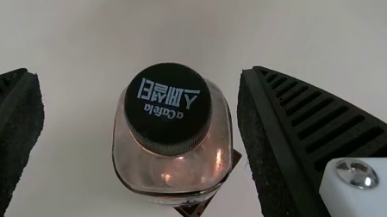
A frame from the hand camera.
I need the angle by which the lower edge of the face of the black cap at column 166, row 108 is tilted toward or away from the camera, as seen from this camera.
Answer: toward by 18°
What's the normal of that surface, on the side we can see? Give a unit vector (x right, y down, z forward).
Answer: (0.03, -0.31, -0.95)
